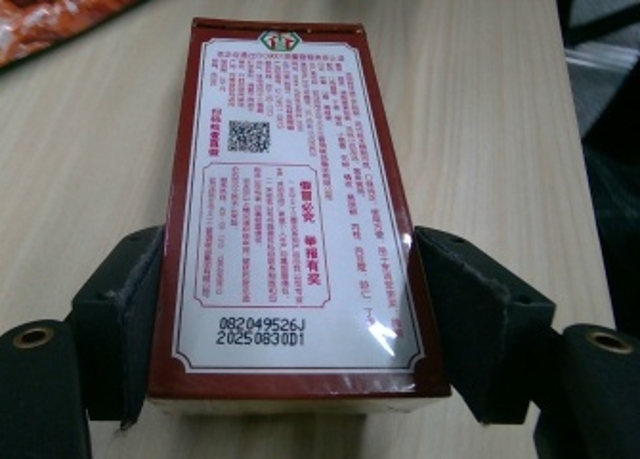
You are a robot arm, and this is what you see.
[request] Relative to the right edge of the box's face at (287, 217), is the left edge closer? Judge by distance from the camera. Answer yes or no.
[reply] Yes.
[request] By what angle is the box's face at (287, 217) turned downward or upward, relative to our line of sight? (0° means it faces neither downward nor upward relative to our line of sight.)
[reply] 33 degrees up.
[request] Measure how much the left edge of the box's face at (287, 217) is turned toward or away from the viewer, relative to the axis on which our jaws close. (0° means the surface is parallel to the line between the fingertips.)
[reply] 3 degrees toward.
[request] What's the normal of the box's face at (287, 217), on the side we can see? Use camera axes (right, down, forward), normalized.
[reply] (0.19, -0.52, -0.84)
